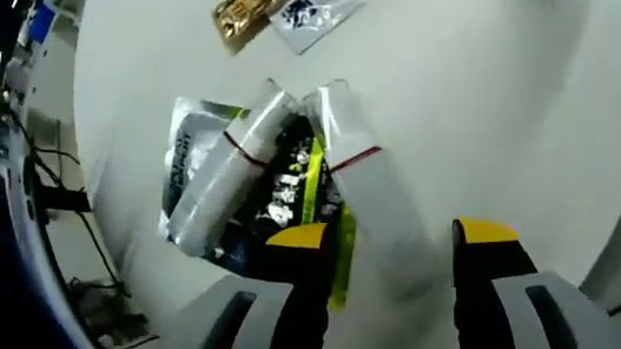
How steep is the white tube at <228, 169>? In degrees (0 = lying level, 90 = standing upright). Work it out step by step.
Ends: upper <284, 91>; lower <183, 251>
Axis, lower to upper (right, down, forward): [0.58, -0.81, -0.11]
Up: [-0.30, -0.01, -0.95]
Result: 4°.
